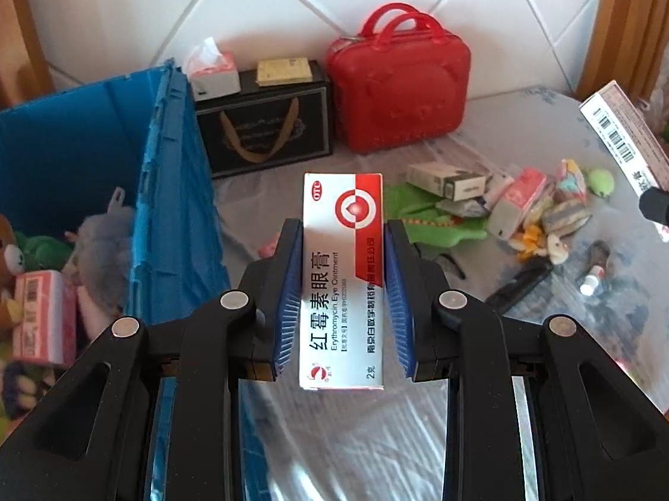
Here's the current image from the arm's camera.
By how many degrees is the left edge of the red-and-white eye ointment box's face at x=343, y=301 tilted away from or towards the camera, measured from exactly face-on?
1° away
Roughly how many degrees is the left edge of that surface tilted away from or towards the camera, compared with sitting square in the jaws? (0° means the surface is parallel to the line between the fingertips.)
2° away
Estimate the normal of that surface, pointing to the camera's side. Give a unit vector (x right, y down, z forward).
(-0.04, -0.08, -1.00)
